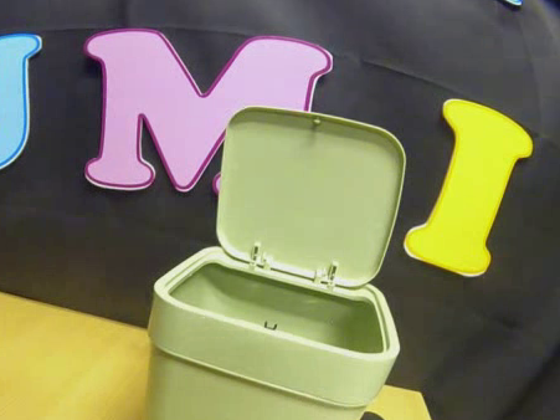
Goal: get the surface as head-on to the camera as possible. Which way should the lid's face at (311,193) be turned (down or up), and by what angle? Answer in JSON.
{"turn": "up", "degrees": 5}
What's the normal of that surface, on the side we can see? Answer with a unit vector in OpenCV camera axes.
x=-0.13, y=0.14, z=-0.98
